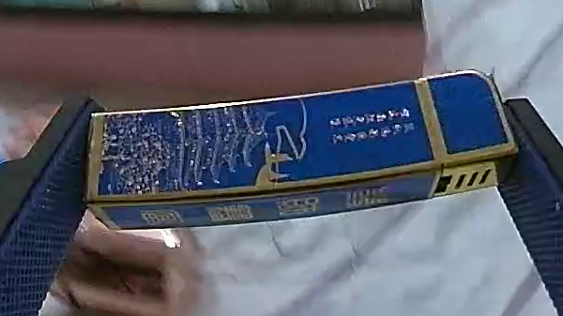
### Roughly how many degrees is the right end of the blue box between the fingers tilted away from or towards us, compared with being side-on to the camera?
Away by 2 deg.

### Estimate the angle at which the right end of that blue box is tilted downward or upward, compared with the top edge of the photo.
Up by 6 deg.

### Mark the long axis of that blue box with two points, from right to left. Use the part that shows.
(x=514, y=127) and (x=80, y=172)

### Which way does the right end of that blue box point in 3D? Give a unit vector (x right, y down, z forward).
[0.99, -0.10, 0.00]

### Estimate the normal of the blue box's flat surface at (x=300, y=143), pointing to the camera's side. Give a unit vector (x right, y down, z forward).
[-0.04, -0.39, -0.92]

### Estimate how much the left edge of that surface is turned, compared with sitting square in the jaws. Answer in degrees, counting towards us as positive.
-2

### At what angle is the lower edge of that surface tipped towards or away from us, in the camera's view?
Towards by 24 deg.

